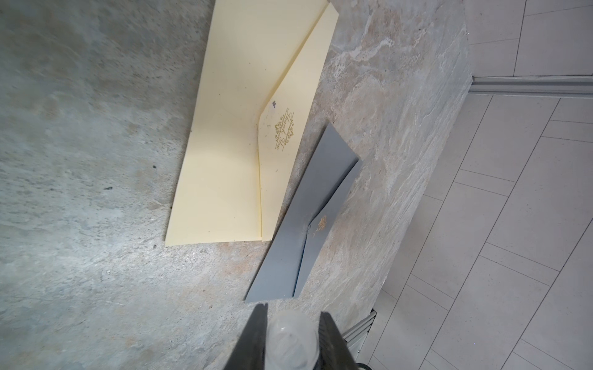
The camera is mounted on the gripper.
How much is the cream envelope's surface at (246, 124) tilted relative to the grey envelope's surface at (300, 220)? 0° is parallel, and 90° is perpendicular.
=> 1 degree
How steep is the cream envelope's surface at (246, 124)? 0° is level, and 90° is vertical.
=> 1 degree
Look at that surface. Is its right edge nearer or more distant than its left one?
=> more distant
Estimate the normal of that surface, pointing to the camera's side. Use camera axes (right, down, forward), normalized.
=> (0.67, 0.31, -0.68)
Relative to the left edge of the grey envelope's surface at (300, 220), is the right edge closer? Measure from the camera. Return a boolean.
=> false
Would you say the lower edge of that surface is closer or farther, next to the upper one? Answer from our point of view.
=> farther
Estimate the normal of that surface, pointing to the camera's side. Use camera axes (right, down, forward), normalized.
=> (0.67, 0.32, -0.67)
